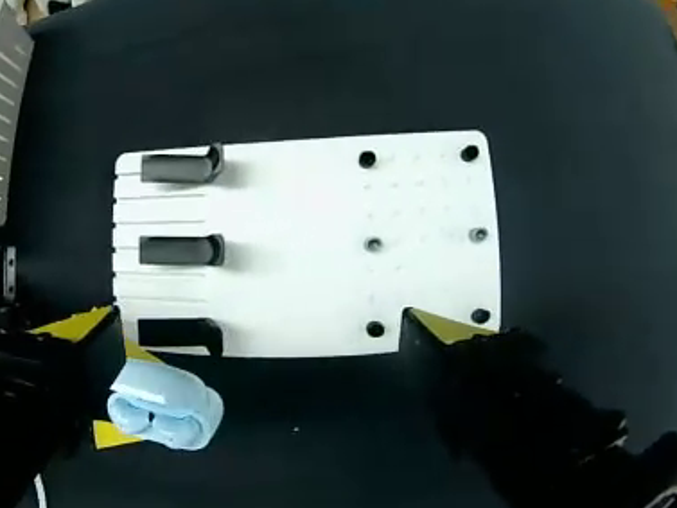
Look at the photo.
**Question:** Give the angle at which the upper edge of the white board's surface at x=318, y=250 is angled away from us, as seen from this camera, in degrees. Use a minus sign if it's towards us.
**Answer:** 0

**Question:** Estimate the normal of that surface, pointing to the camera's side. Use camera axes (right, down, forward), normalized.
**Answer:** x=0.04, y=0.01, z=-1.00

